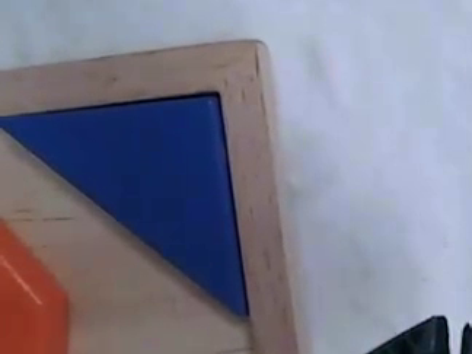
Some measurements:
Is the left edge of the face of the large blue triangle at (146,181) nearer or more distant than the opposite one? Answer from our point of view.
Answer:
More distant
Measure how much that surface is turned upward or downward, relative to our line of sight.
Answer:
6° down
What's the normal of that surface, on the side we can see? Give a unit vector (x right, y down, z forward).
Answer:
(-0.42, 0.08, -0.90)
